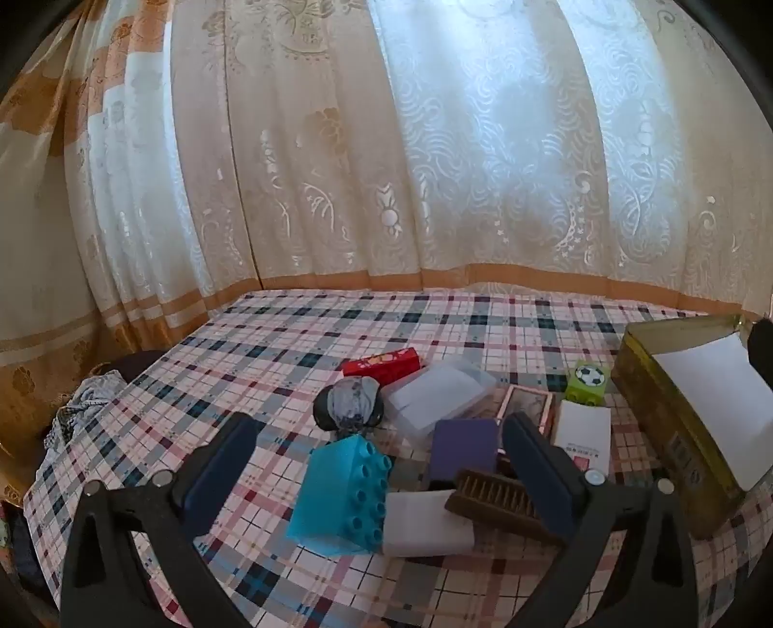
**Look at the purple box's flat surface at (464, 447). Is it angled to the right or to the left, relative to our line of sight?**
left

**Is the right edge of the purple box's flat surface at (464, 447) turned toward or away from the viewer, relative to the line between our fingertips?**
toward

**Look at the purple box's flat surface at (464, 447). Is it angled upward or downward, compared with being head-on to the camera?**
up

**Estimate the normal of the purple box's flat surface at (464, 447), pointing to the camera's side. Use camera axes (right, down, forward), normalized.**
[-0.36, -0.76, -0.54]

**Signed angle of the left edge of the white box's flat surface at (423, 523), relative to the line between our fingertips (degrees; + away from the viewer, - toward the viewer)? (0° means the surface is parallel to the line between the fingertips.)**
6

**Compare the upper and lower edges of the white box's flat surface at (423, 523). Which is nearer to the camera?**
lower

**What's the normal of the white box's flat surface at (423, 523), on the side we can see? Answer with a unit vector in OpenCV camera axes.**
[-0.08, -0.89, -0.46]

